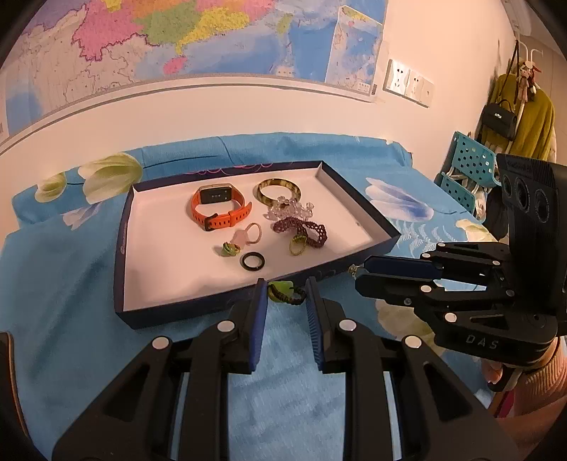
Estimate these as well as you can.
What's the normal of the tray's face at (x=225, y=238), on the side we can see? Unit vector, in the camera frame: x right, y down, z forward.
x=0.16, y=-0.71, z=-0.68

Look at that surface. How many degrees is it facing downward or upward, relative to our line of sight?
43° up

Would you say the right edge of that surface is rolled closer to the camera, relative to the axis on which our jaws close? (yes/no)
no

